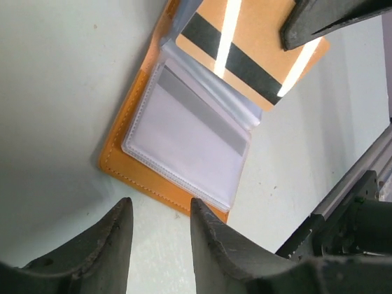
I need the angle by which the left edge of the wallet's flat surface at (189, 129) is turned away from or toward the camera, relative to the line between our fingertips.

Toward by 40°

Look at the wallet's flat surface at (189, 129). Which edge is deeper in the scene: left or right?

Right

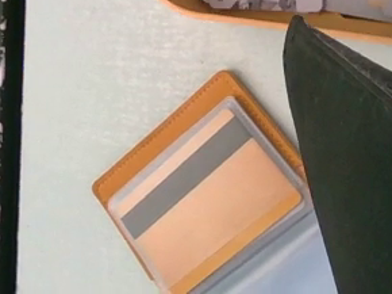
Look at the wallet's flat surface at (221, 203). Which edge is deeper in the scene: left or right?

Left

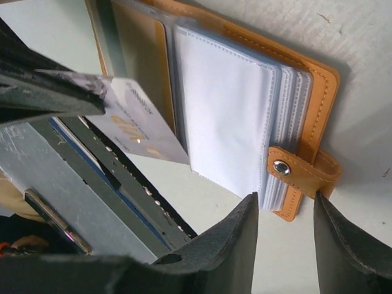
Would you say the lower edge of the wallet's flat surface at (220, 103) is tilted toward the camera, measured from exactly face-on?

No

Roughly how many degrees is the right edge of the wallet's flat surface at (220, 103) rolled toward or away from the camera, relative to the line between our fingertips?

Toward by 32°

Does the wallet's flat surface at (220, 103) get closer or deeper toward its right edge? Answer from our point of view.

Closer

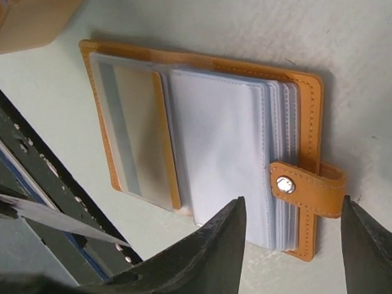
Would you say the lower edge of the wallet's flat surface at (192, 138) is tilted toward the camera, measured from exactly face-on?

No

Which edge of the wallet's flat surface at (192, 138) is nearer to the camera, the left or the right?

Right

